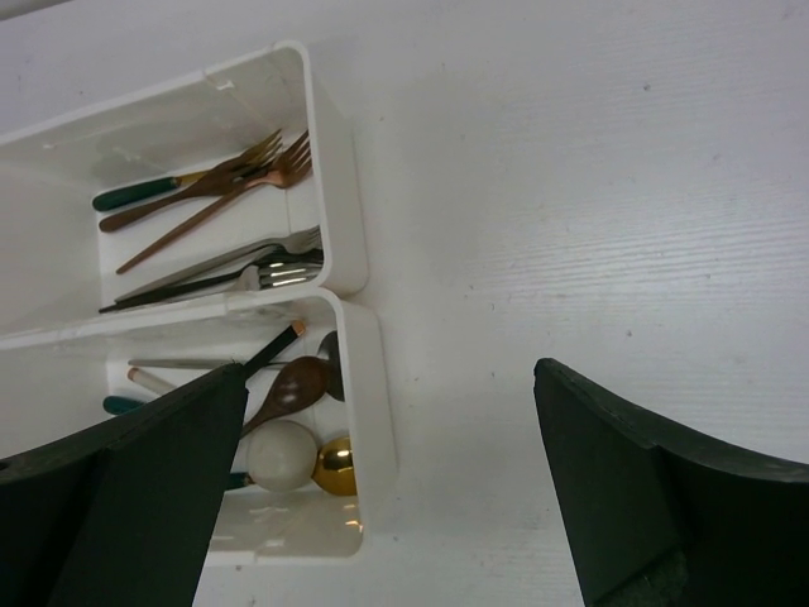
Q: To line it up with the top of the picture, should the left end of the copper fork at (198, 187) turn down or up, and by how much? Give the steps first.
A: Ends: left (101, 231); right (287, 146)
Result: Turn it 25° up
